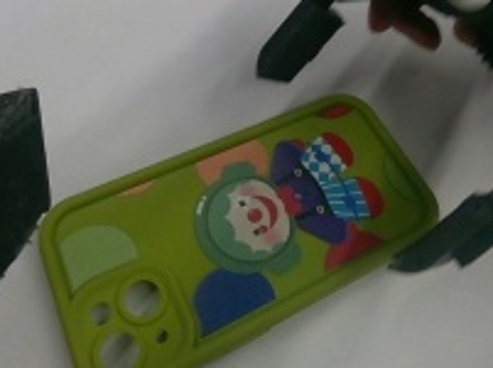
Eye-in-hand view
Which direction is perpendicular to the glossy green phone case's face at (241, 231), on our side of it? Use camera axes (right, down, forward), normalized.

[0.10, -0.43, -0.90]

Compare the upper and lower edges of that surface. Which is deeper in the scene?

the upper edge

